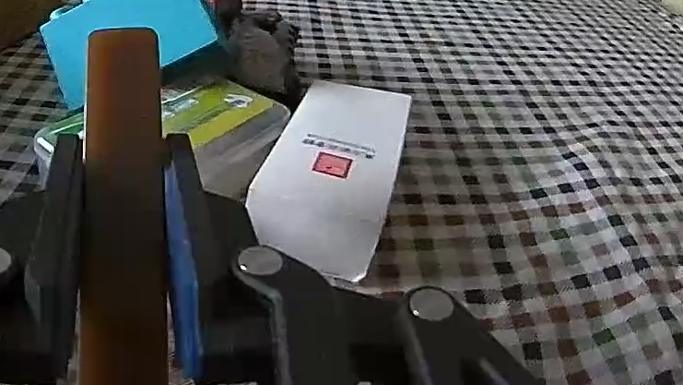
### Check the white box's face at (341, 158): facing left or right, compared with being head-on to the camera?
Right

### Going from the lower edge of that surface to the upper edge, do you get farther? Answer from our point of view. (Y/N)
Y

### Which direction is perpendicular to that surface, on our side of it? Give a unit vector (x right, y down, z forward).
(0.17, -0.77, -0.61)

